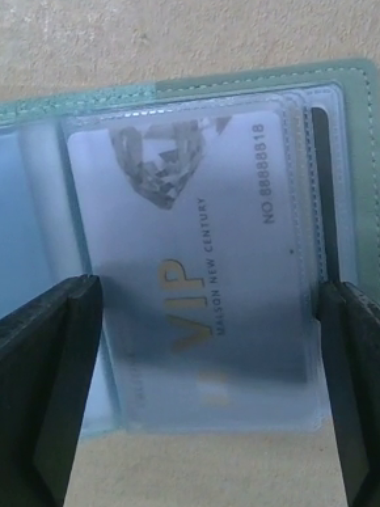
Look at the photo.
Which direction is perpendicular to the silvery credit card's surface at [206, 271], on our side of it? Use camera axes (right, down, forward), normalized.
(-0.12, 0.34, -0.93)
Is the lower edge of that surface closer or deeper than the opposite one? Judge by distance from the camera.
Deeper
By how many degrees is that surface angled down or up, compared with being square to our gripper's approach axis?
34 deg up
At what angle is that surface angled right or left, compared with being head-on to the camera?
6 deg left
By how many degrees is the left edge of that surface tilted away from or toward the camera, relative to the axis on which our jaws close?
3 deg away
